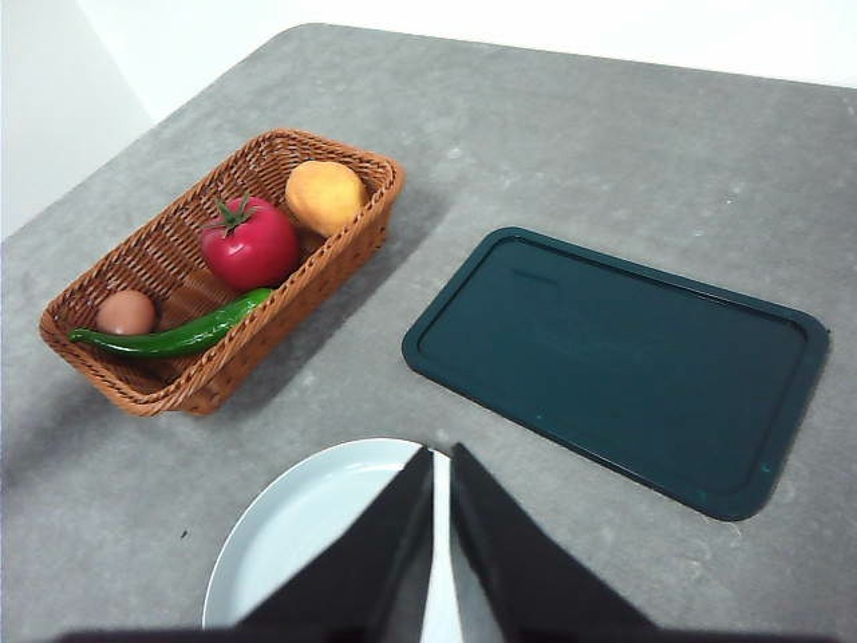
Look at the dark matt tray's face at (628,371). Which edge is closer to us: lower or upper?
The lower edge
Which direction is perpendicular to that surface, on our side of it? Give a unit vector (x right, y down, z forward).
(-0.23, -0.62, -0.75)
